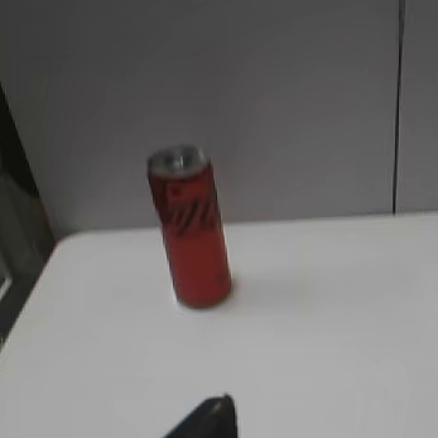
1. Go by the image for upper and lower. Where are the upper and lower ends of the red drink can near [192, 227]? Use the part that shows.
[175, 146] and [207, 306]
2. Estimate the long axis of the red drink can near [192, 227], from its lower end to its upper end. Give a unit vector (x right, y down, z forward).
(-0.14, -0.91, -0.40)
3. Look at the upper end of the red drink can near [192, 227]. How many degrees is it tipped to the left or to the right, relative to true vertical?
2° left.
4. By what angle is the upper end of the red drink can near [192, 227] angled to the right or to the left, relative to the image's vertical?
11° left.
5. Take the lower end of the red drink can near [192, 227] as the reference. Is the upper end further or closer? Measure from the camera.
Closer.
